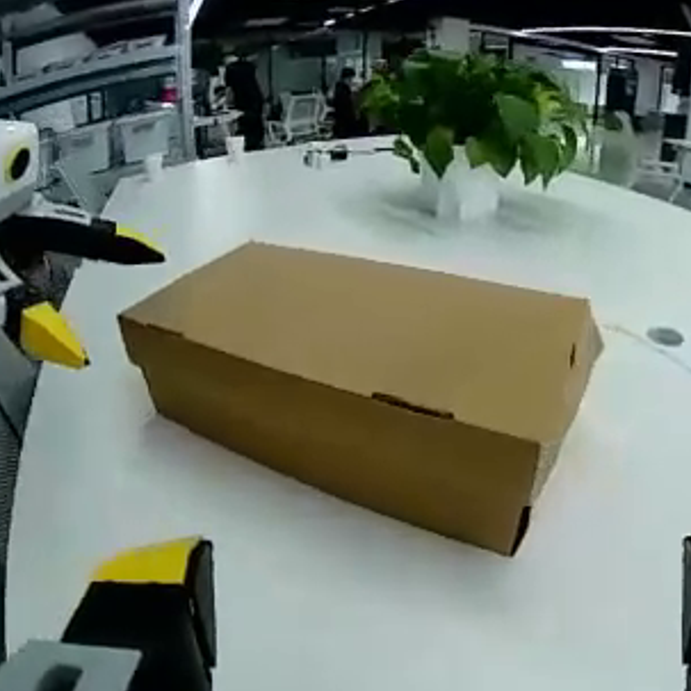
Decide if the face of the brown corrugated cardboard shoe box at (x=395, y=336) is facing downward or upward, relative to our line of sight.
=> upward
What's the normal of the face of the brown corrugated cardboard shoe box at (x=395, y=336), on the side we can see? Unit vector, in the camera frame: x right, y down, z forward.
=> x=-0.09, y=-0.85, z=-0.51
